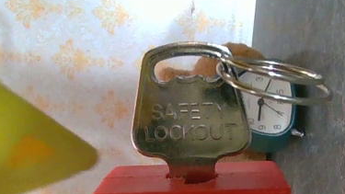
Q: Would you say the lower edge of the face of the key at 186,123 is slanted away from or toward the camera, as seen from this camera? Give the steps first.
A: Normal (right, down, forward): [-0.11, -0.33, -0.94]
Result: toward
